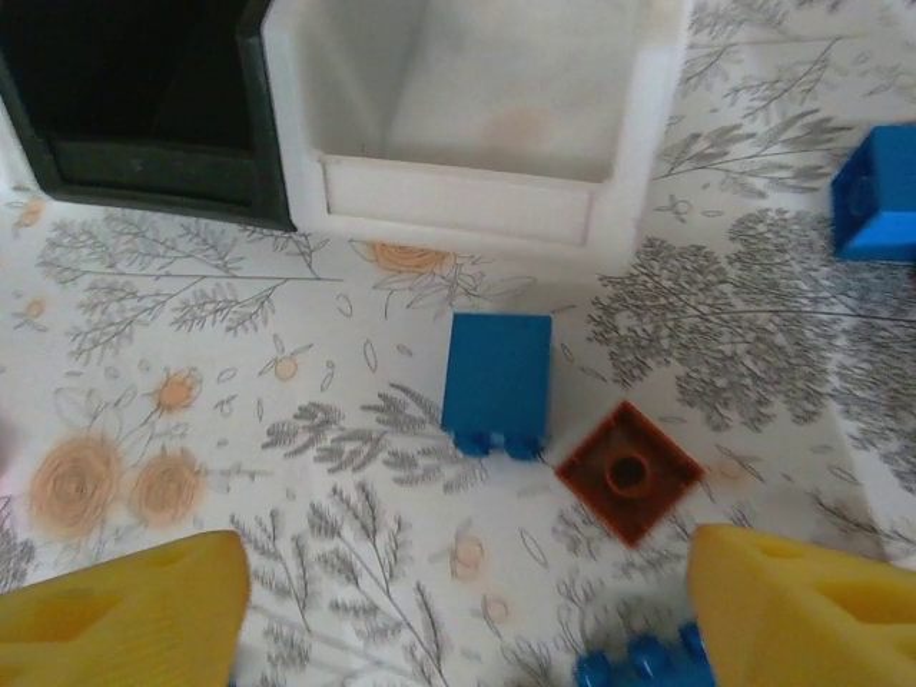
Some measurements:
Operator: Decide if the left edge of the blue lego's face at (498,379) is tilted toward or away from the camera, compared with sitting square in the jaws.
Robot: Away
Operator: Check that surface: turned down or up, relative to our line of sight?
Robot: Up
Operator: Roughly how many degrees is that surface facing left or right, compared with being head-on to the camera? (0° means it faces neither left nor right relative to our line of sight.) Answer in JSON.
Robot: {"direction": "left", "degrees": 7}
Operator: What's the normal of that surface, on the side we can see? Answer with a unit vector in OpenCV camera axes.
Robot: (-0.19, -0.30, -0.93)
